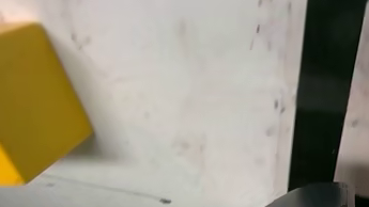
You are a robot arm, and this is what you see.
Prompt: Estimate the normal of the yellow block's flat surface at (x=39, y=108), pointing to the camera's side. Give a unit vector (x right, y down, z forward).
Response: x=0.89, y=-0.11, z=-0.44

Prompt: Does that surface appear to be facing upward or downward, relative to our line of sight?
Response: Up.

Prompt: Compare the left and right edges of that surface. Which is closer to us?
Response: Left.

